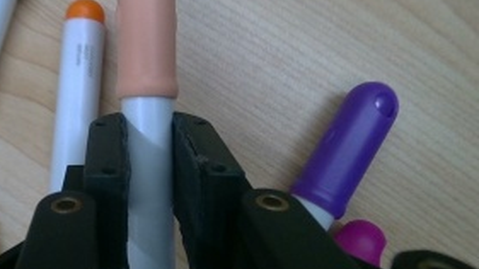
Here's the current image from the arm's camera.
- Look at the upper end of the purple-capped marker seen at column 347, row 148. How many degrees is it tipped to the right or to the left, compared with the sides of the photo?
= 31 degrees to the right.
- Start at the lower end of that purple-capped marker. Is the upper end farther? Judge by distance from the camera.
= Yes.
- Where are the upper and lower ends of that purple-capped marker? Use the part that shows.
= column 385, row 84 and column 311, row 209
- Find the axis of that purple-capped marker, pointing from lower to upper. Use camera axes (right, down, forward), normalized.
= x=0.50, y=-0.84, z=0.22
